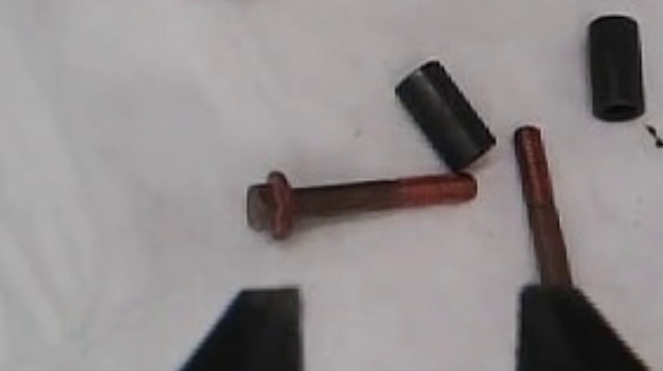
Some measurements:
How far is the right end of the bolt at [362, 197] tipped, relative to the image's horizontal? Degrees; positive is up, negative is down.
6
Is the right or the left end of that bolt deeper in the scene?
Right.
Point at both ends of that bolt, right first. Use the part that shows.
[476, 186] and [246, 209]
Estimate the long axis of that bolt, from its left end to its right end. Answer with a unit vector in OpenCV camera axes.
[0.92, -0.08, 0.38]
